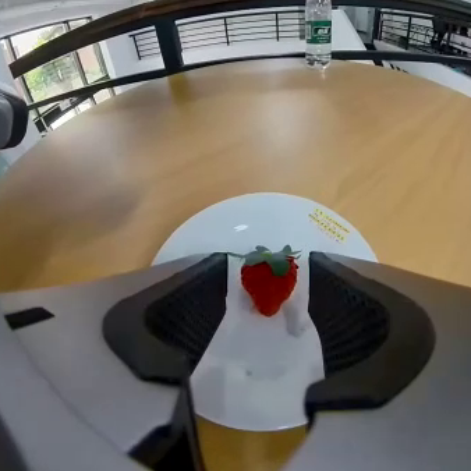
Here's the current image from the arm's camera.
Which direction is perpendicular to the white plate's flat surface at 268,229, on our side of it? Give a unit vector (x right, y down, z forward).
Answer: x=-0.17, y=-0.51, z=-0.84
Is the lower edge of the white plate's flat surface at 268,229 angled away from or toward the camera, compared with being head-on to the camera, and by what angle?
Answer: 32° toward
